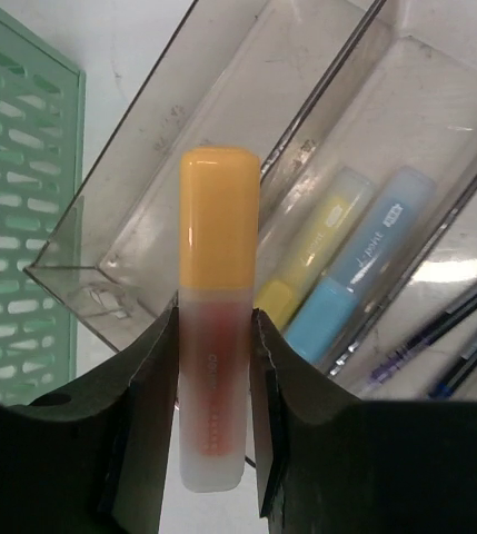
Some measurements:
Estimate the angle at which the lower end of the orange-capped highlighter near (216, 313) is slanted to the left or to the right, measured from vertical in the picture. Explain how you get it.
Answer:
Ends: lower (210, 491); upper (222, 147)
Result: 2 degrees left
